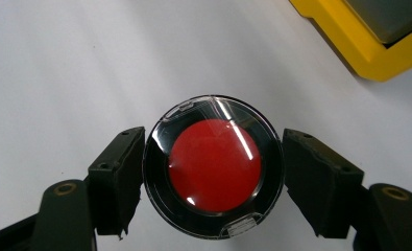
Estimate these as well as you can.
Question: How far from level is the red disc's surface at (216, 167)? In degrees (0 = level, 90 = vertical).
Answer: 8°

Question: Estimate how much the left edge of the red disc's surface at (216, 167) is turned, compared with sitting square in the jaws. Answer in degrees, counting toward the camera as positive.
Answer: -3

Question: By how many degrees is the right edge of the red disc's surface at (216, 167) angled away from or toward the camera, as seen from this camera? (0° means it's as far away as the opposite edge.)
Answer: Away by 4°

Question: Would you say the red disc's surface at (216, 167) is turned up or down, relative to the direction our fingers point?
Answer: Up

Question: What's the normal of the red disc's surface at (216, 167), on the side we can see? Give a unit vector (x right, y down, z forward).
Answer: x=0.03, y=-0.08, z=-1.00

